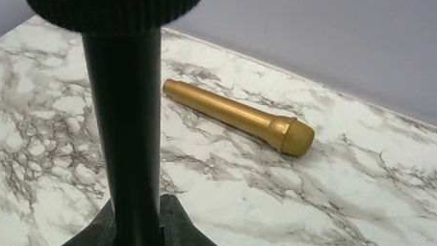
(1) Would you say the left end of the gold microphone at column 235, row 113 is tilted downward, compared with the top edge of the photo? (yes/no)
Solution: no
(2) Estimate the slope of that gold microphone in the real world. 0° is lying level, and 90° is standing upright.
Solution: 5°
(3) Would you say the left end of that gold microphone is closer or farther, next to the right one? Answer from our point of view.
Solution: farther
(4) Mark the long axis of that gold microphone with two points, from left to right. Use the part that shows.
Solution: column 163, row 84 and column 311, row 144
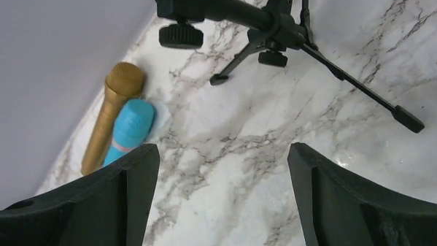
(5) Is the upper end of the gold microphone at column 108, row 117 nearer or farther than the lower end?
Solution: nearer
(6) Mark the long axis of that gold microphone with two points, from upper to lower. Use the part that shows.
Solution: column 130, row 63 and column 85, row 175
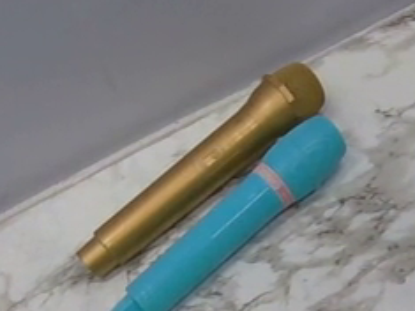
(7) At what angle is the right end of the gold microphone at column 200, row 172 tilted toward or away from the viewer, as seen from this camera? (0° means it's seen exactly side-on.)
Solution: away by 6°
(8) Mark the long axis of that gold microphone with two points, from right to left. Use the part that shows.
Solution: column 314, row 74 and column 88, row 268
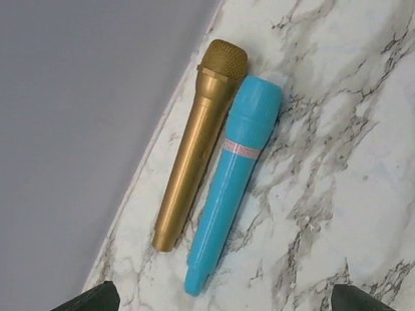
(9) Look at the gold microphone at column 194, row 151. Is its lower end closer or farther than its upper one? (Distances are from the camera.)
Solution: farther
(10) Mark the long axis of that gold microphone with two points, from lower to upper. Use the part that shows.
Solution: column 160, row 250 and column 231, row 43
